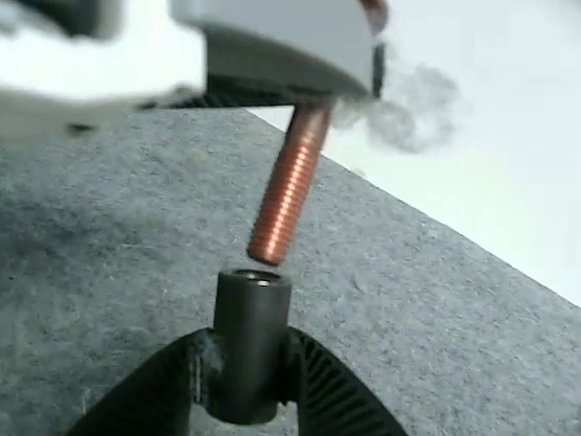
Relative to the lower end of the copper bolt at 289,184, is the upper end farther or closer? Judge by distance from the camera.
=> Farther
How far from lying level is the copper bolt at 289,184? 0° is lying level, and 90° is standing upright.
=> 50°
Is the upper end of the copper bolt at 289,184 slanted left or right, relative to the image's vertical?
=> Right
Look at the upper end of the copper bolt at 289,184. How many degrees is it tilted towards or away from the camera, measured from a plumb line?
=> Away from the camera by 40°
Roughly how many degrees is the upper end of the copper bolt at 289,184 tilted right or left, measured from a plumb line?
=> Left by 3°
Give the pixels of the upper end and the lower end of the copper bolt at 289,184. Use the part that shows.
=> 318,101 and 263,263
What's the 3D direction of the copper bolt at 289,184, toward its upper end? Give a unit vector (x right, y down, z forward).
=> (0.31, -0.94, 0.14)
